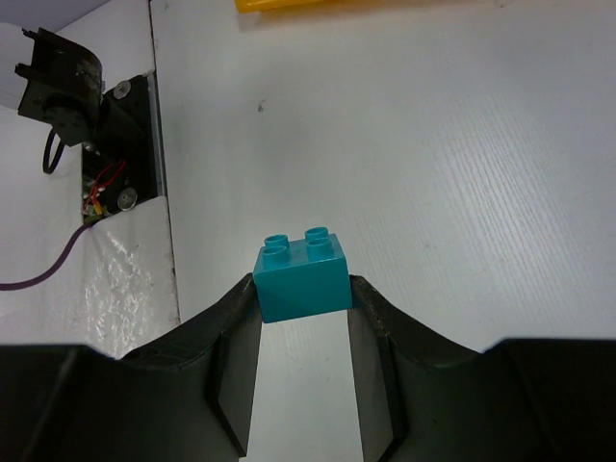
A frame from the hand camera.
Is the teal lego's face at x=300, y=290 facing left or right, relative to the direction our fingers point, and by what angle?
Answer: Right by 1°
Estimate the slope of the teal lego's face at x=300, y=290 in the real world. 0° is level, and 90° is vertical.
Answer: 36°
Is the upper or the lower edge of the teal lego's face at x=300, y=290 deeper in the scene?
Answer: Lower
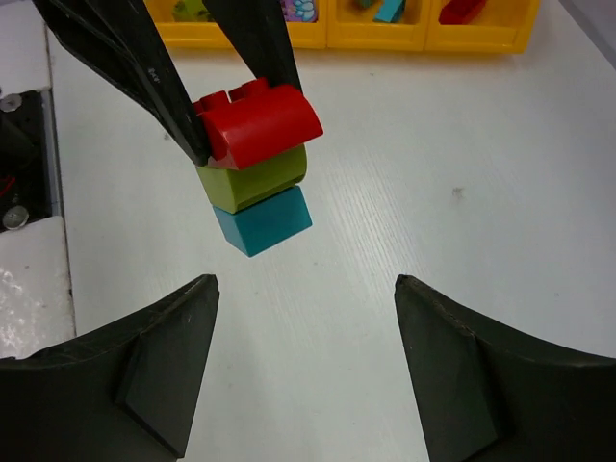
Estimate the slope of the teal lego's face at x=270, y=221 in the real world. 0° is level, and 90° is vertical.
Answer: 46°
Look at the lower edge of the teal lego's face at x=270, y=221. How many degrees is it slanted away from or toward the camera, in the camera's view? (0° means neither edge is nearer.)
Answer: Away by 16°
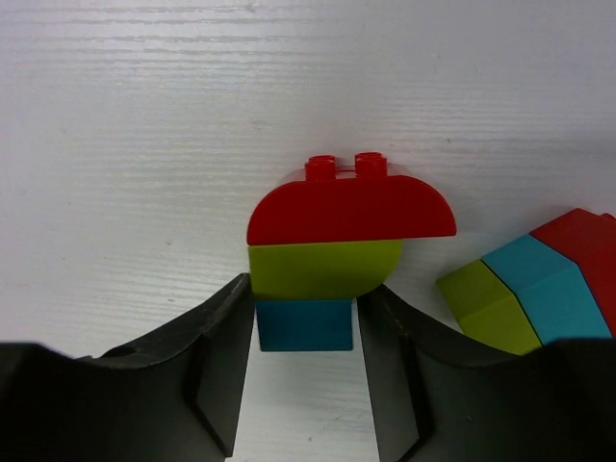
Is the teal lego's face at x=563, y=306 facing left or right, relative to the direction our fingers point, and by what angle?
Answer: Left by 6°
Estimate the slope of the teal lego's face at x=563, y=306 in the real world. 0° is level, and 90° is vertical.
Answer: 3°
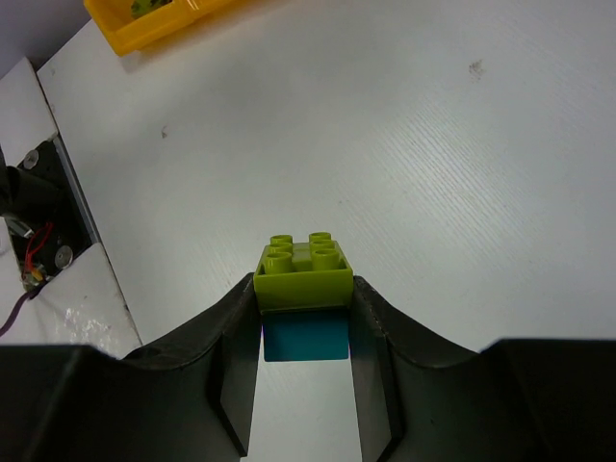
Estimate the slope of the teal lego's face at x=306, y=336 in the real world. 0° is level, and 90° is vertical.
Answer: 41°
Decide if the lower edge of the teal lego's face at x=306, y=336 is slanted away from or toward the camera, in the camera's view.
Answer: Away
